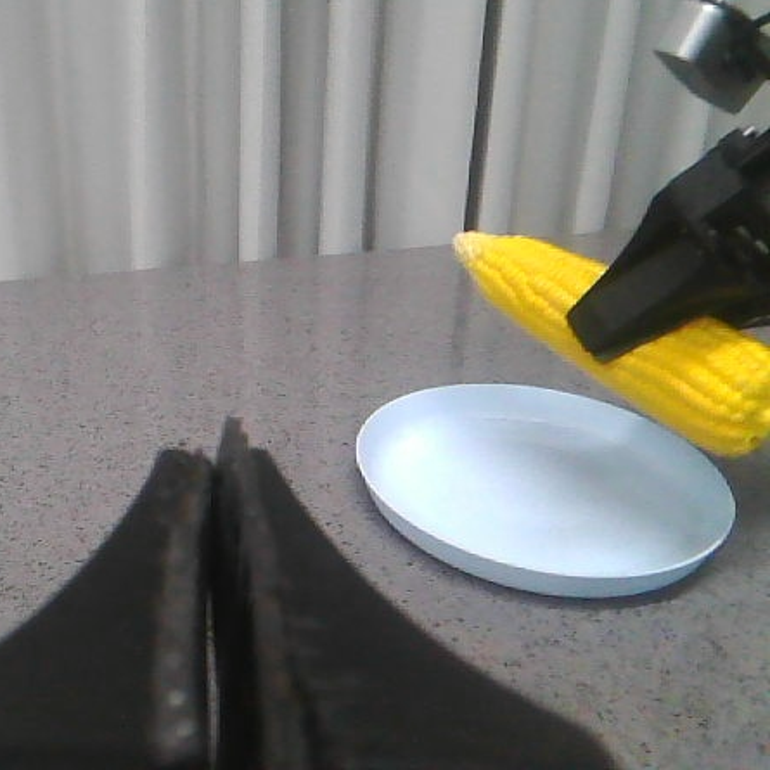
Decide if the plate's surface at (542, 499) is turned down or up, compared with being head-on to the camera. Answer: up
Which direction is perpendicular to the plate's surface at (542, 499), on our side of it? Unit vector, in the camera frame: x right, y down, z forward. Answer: [0.06, -0.89, -0.45]
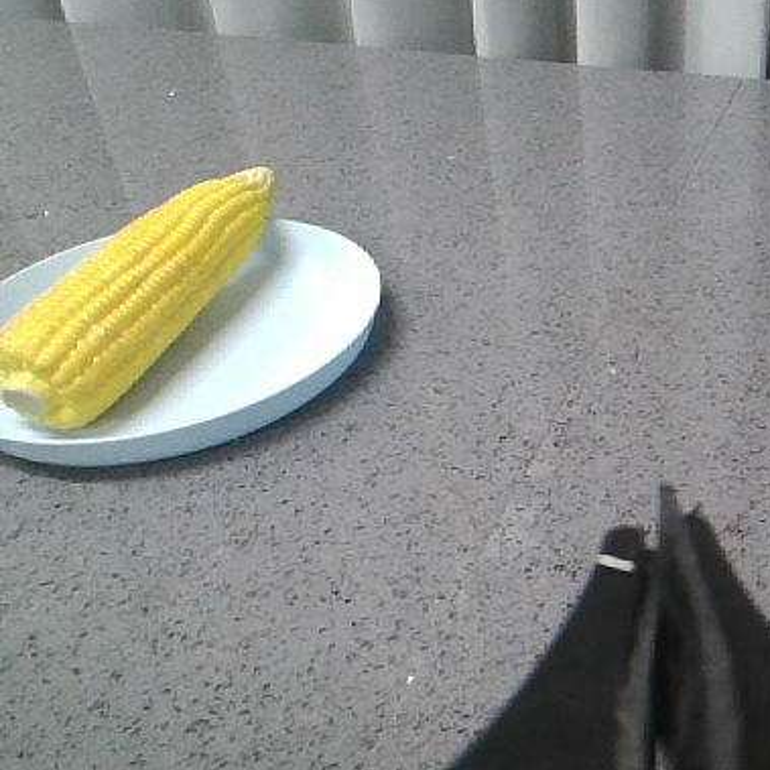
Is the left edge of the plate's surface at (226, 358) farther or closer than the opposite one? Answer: farther
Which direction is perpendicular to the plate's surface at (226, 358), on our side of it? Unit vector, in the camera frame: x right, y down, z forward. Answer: [-0.17, -0.81, -0.56]
